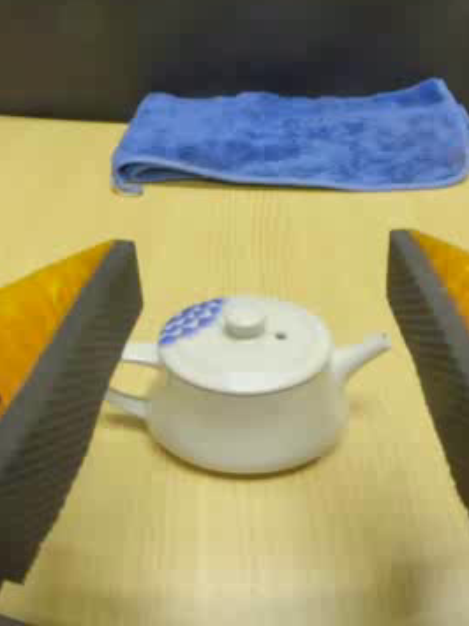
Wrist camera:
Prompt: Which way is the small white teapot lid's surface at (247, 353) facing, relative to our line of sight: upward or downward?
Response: up

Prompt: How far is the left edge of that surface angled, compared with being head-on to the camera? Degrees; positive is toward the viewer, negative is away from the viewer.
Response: 1

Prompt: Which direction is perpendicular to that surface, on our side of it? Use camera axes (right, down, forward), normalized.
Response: (0.00, -0.54, -0.84)

